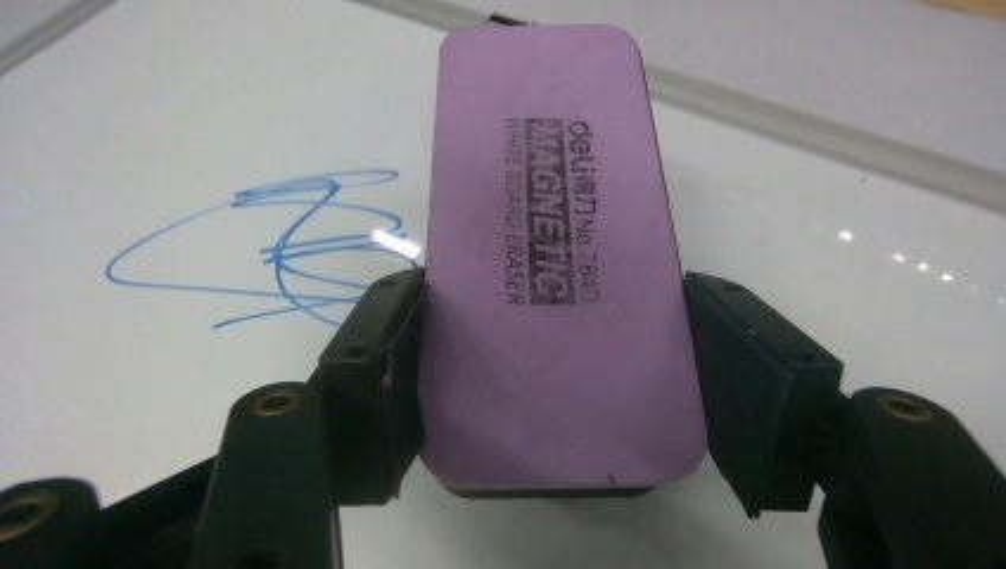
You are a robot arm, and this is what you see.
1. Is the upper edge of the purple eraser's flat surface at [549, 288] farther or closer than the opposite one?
Farther
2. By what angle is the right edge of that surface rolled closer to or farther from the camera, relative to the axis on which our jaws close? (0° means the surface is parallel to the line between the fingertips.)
Closer to the camera by 2 degrees
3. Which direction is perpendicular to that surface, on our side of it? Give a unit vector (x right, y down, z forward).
x=-0.03, y=-0.38, z=-0.93
